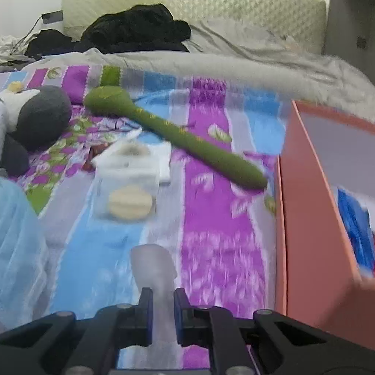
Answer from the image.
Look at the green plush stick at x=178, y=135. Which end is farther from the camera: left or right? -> the left end
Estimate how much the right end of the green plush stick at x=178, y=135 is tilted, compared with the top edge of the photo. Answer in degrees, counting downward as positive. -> 30
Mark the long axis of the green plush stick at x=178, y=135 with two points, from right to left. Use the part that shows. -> x=263, y=189 and x=89, y=89
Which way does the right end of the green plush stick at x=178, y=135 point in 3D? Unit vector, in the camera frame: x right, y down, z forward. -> x=0.67, y=0.50, z=-0.55
